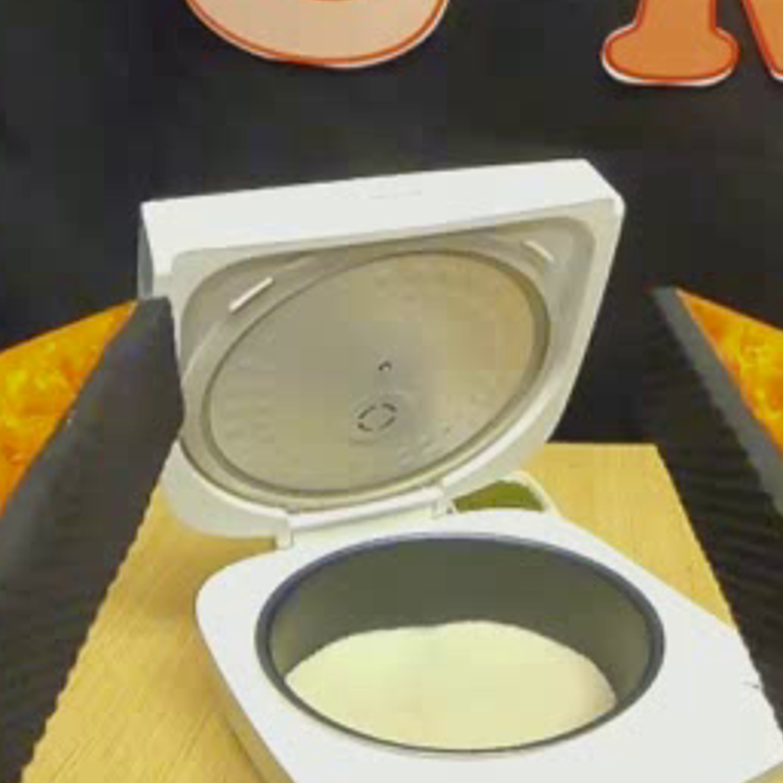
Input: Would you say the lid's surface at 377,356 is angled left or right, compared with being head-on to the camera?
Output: right
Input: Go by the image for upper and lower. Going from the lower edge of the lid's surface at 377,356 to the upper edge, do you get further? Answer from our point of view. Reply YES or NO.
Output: NO
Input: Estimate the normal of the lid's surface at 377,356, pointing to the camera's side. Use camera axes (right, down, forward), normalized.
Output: x=0.42, y=0.64, z=-0.65
